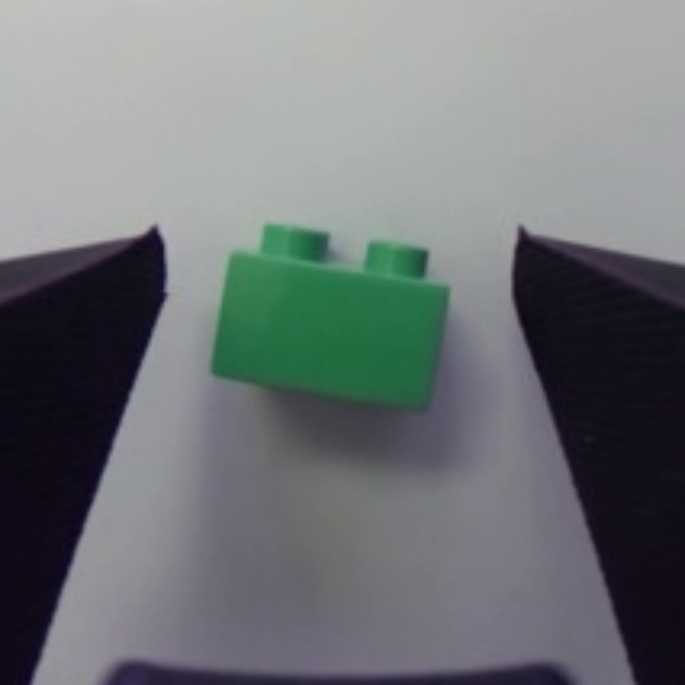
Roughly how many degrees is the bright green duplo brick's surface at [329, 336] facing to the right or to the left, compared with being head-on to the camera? 3 deg to the left
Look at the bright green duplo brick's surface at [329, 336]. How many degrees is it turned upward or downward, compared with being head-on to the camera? 10 deg downward
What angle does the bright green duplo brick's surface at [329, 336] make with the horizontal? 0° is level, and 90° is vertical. 1 deg
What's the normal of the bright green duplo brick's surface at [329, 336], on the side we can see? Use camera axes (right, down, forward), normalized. x=-0.03, y=0.18, z=-0.98
